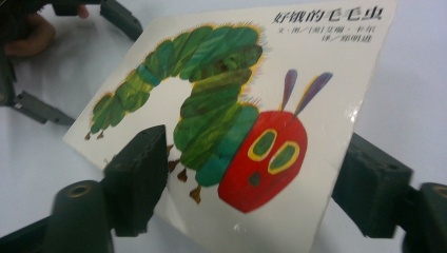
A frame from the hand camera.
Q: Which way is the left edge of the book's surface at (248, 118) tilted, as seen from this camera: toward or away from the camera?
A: away
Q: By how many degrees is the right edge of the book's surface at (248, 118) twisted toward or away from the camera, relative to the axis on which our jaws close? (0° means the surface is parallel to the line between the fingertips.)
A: 27° toward
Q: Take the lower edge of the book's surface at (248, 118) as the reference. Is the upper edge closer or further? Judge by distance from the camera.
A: further
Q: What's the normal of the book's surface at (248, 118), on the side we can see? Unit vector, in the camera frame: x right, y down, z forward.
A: x=-0.44, y=-0.40, z=-0.80
